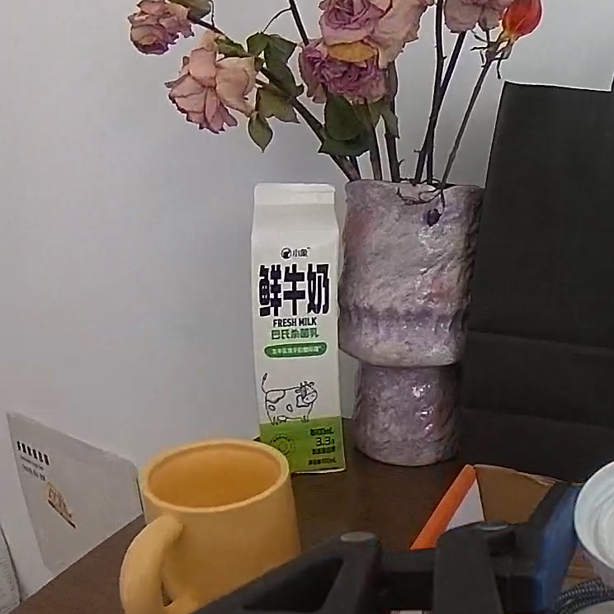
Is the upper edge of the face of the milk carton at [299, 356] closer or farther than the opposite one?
closer
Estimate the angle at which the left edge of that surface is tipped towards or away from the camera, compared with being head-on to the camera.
towards by 4°
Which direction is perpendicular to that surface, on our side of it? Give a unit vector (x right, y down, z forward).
[0.08, 0.17, -0.98]
